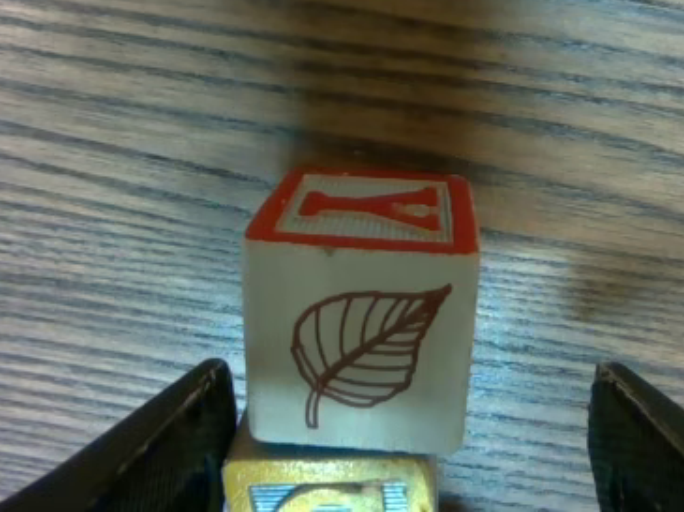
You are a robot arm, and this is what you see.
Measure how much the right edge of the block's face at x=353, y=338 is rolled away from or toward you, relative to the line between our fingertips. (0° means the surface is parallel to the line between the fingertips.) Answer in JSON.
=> {"direction": "toward", "degrees": 2}
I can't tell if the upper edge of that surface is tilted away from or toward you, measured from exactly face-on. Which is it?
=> Toward
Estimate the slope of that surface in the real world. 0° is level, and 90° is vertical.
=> 1°
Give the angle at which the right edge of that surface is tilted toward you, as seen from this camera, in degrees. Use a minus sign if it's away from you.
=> 8
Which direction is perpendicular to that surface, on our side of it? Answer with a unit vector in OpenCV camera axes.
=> x=-0.13, y=0.42, z=-0.90
